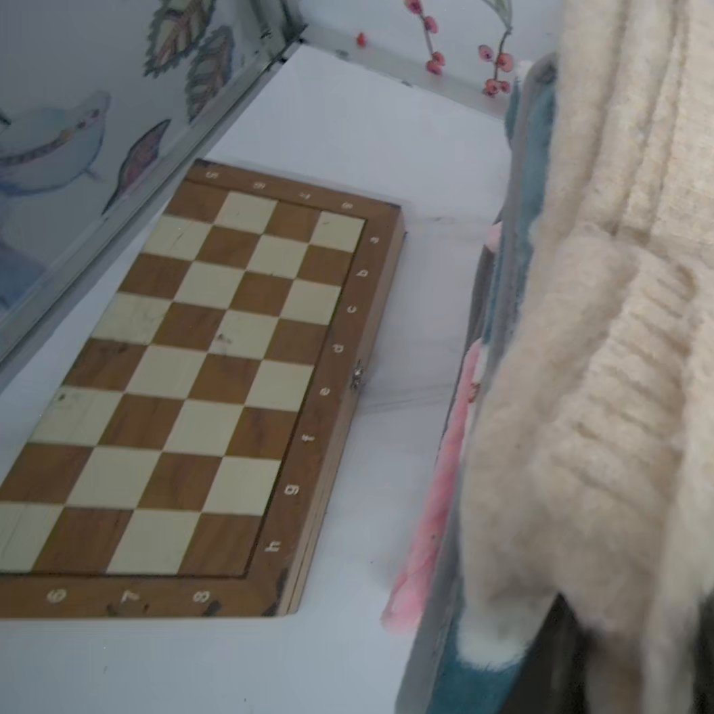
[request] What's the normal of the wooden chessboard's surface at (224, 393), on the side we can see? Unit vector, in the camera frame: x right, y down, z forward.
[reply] (-0.18, -0.40, -0.90)
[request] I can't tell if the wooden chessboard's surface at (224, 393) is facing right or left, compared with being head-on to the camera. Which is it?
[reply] left
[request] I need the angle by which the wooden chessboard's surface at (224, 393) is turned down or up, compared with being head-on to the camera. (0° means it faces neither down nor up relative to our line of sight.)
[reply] 22 degrees up
